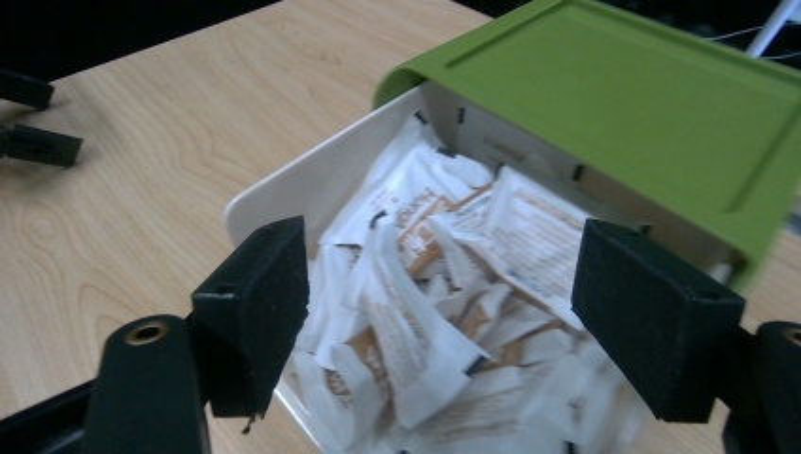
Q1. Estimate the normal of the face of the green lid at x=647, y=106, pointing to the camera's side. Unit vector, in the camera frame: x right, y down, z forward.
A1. [0.03, -0.64, -0.76]

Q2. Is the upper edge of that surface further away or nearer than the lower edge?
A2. Further away

